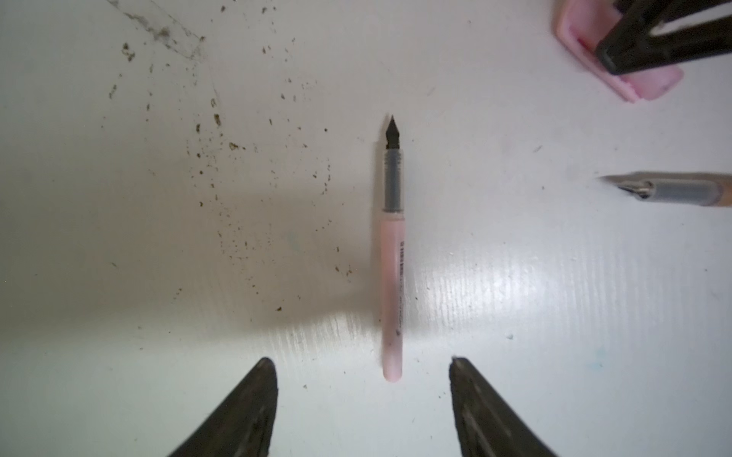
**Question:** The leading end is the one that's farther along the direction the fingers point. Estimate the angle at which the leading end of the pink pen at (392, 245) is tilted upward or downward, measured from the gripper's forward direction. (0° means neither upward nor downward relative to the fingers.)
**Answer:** upward by 74 deg

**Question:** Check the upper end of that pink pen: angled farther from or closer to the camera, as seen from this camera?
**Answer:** closer to the camera

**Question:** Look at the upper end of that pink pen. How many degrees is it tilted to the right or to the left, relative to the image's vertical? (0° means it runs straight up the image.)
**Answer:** to the right by 1 deg

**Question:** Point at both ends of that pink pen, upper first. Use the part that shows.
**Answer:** (393, 117) and (391, 382)

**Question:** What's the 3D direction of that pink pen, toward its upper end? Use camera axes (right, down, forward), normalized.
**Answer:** (-0.01, -0.98, -0.19)

